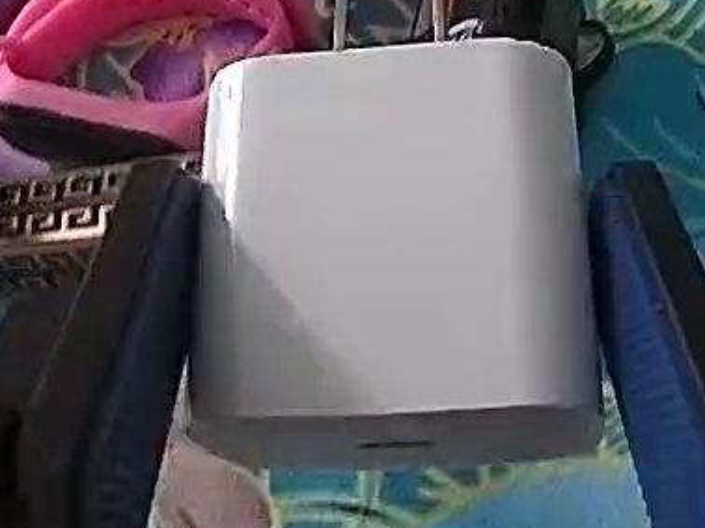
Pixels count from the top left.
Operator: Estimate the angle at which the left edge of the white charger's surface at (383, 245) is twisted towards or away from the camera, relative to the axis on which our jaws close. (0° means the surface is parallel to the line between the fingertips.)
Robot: Away from the camera by 8°.
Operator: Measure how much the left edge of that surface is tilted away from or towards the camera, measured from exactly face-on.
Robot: Away from the camera by 8°.
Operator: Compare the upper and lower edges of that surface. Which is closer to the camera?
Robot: The lower edge.
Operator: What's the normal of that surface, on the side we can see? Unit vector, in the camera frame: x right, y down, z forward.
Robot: (-0.16, -0.35, -0.92)
